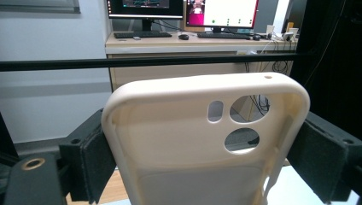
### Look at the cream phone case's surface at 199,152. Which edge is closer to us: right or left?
The left edge

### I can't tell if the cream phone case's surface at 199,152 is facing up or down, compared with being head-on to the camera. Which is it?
Down

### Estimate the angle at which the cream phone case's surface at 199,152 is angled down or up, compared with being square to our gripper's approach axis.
Down by 9°

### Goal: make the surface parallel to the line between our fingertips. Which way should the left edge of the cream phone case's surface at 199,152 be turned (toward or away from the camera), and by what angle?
Turn it away from the camera by 6°

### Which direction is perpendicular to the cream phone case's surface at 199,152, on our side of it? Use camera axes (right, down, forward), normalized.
[0.10, 0.44, -0.89]

